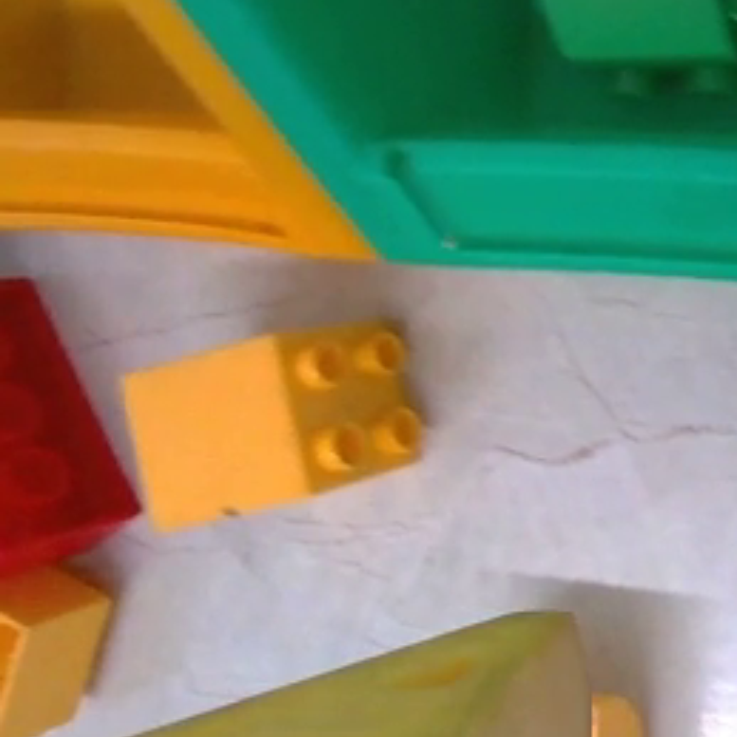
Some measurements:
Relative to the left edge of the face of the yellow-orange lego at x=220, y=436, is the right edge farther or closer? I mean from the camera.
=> closer
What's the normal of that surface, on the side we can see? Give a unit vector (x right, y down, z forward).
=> (-0.64, 0.11, -0.76)
